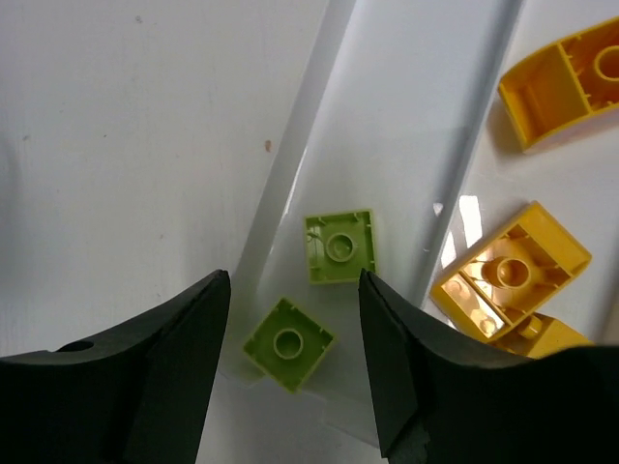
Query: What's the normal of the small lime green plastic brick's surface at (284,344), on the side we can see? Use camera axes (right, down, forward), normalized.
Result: [-0.14, -0.24, -0.96]
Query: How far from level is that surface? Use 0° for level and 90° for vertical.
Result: 10°
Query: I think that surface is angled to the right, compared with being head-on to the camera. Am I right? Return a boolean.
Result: False
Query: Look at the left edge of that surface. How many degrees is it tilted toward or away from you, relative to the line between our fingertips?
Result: 8° away from me
